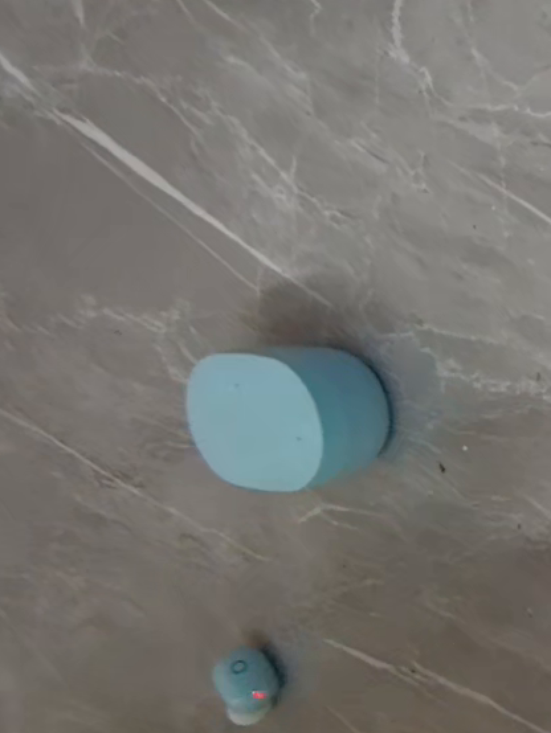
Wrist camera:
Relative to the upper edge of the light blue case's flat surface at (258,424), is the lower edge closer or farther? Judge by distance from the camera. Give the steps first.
Normal (right, down, forward): x=-0.84, y=0.18, z=-0.52
Result: Farther
